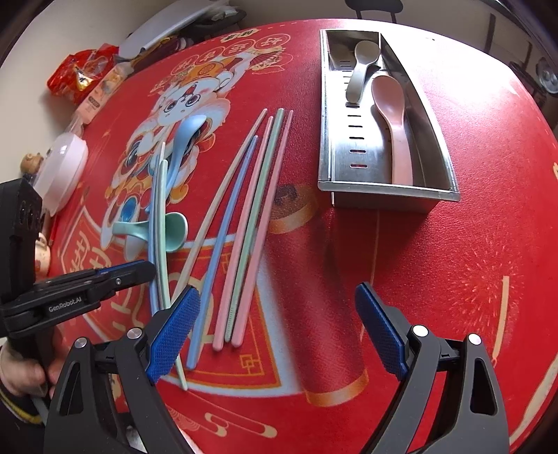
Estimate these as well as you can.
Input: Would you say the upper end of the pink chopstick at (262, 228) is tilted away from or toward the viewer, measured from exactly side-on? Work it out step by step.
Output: Ends: upper (291, 110); lower (236, 347)
Axis, lower to upper (right, down, forward): (0.20, -0.93, 0.30)
Result: away from the viewer
